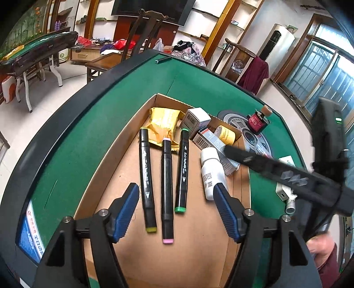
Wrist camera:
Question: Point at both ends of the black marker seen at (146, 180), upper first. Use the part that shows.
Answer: (143, 127) and (152, 232)

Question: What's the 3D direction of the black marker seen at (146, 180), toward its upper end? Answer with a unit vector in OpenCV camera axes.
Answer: [-0.16, -0.83, 0.53]

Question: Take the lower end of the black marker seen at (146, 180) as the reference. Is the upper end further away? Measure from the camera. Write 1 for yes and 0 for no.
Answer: 1

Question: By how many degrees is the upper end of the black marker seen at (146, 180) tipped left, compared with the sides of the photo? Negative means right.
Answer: 5

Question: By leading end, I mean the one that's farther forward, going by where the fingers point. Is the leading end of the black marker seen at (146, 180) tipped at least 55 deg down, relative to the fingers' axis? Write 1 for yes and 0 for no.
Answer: 0

